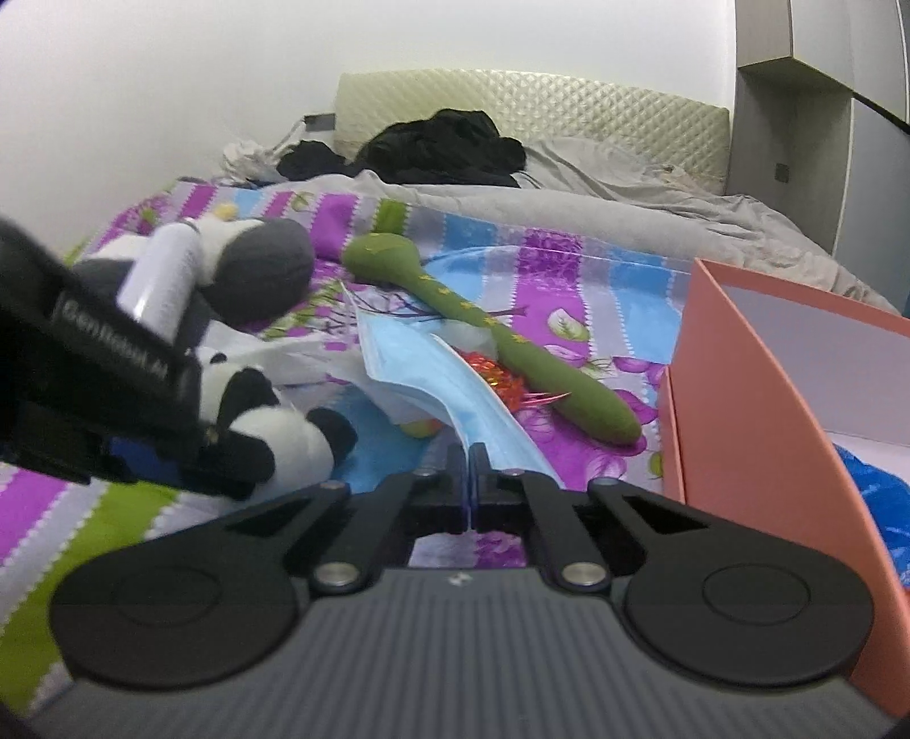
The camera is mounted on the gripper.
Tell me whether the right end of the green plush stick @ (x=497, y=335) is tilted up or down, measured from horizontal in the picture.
down
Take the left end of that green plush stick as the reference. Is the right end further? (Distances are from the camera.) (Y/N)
N
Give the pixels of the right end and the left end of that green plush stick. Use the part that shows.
(x=637, y=439) and (x=355, y=234)
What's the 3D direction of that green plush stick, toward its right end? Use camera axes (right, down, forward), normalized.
[0.52, 0.48, -0.70]
